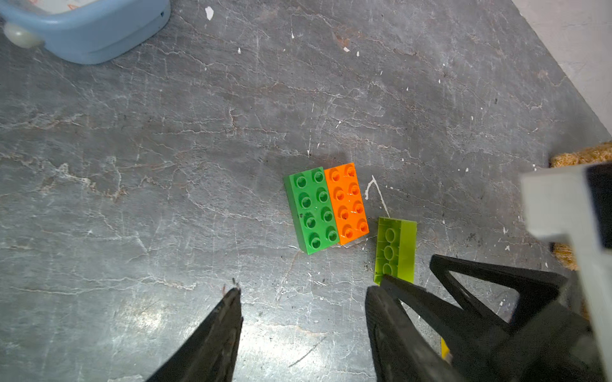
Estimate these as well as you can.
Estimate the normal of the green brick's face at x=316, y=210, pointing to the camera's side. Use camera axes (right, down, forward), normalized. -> (0.34, -0.03, -0.94)
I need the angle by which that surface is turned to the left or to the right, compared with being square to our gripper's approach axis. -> 23° right
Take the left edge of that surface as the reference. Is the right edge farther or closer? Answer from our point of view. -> farther
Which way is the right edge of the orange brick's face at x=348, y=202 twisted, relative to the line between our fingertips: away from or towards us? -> away
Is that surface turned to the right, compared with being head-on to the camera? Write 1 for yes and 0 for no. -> 1
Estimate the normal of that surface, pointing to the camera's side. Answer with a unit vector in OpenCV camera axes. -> (0.36, -0.02, -0.93)
